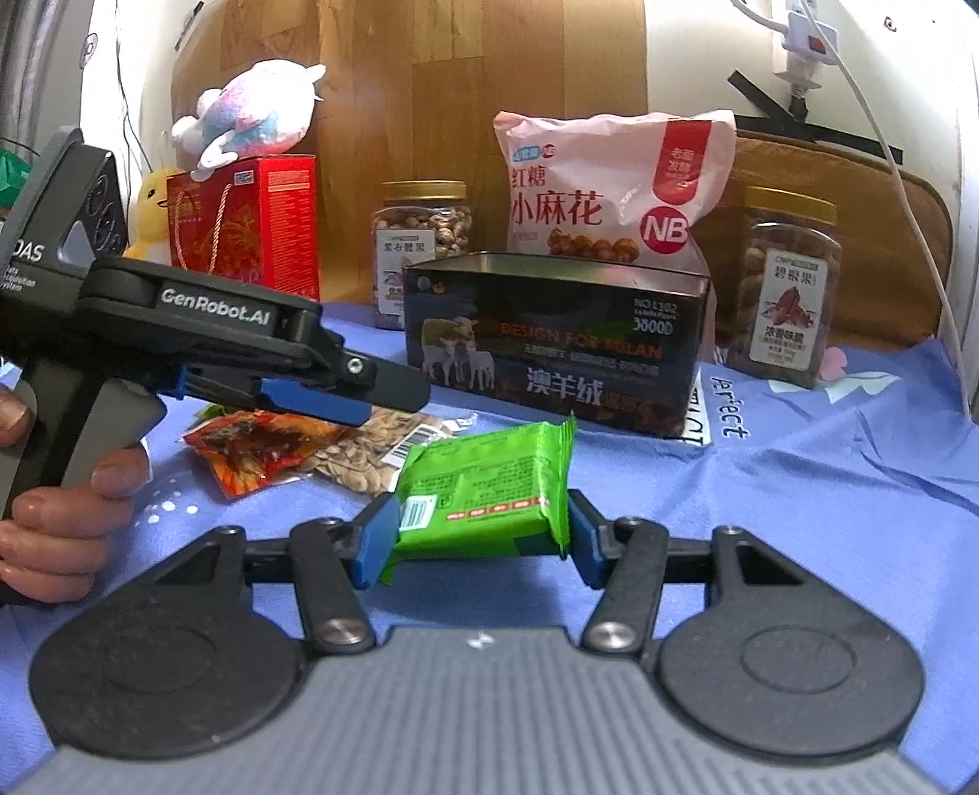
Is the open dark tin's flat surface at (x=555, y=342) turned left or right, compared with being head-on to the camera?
Left.
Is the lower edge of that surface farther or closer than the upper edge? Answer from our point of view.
Farther.
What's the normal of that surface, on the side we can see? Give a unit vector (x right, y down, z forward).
(-0.49, 0.35, -0.80)
